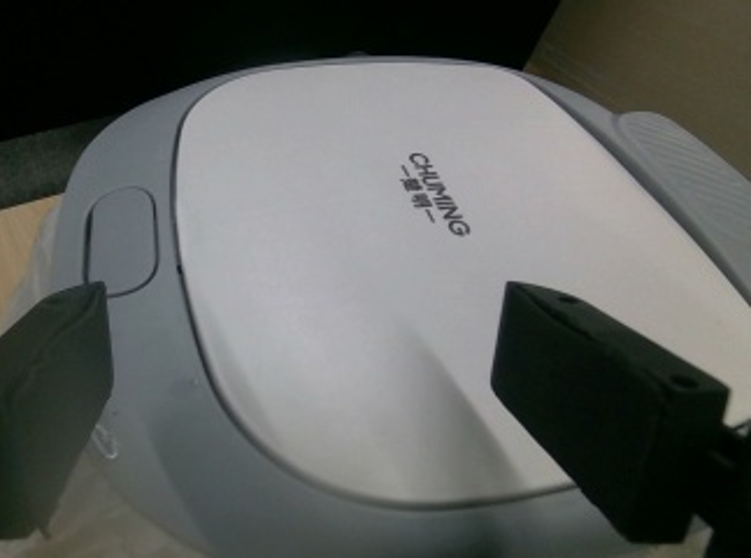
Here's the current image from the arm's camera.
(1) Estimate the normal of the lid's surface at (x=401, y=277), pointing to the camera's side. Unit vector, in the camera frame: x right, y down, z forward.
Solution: [0.21, -0.61, -0.76]
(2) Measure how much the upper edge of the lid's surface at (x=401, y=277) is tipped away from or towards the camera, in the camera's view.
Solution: away from the camera by 39°
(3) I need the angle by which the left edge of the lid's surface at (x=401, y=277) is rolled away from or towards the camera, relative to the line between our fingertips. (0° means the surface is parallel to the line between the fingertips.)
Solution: towards the camera by 2°
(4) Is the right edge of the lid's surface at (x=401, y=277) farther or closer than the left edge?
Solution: farther
